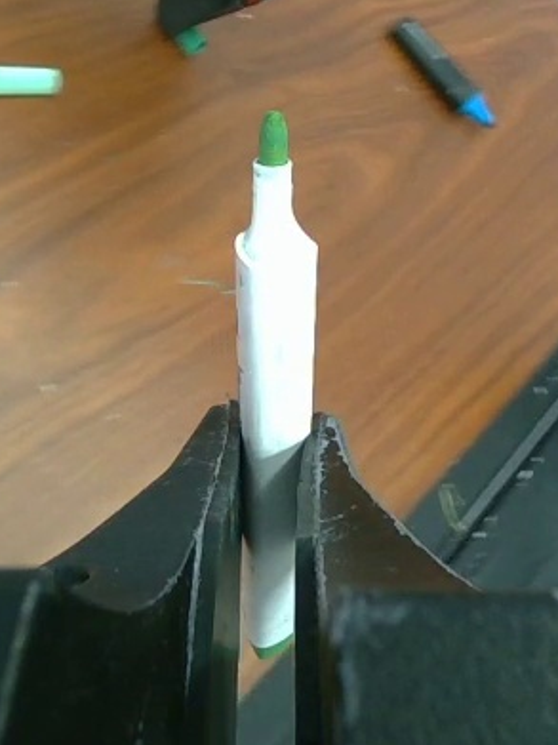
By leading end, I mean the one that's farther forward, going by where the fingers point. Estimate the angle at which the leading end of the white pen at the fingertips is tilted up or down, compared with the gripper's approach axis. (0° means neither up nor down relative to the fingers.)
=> 67° up
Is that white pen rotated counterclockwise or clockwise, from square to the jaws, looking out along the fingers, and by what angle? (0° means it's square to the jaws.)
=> 2° clockwise
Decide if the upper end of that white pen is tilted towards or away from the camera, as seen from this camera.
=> Towards
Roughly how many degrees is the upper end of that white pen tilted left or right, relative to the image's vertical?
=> 1° right
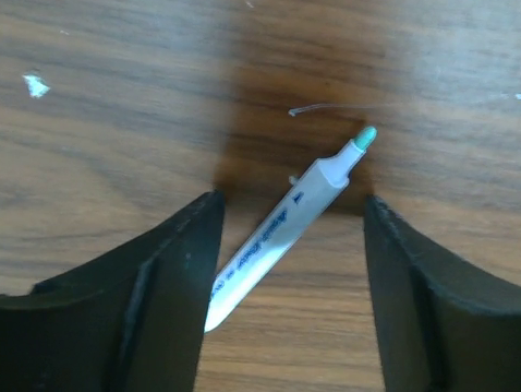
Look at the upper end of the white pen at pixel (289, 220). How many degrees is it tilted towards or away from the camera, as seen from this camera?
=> 34° towards
